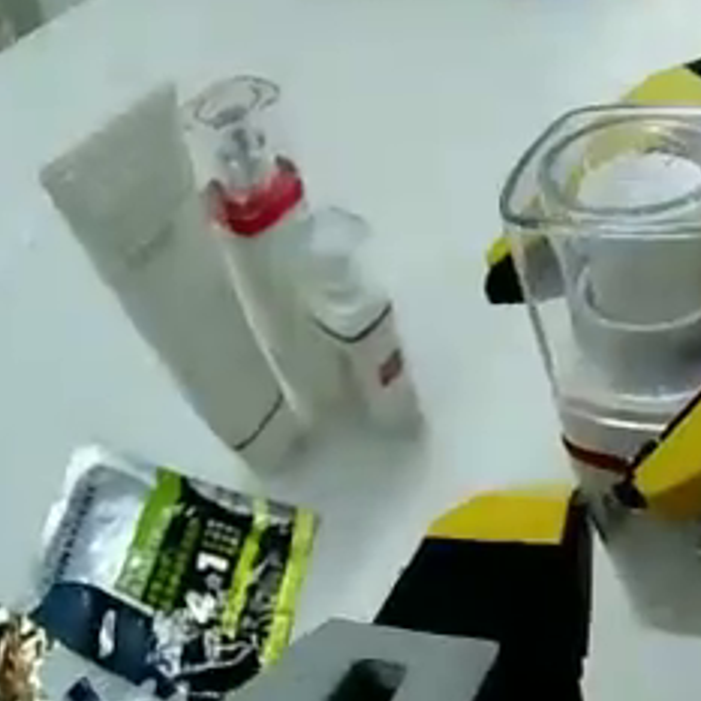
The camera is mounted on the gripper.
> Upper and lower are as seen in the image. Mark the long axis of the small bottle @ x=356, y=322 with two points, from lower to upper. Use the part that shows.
x=400, y=430 and x=320, y=211
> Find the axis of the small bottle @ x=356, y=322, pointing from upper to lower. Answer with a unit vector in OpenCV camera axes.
(0.30, 0.75, 0.59)
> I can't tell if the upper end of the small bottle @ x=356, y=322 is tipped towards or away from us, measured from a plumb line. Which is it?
Away from us
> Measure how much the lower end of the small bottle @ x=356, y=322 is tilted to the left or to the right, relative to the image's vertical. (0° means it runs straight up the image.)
To the right by 20°
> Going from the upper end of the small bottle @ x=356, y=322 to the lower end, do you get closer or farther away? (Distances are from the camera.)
Farther away
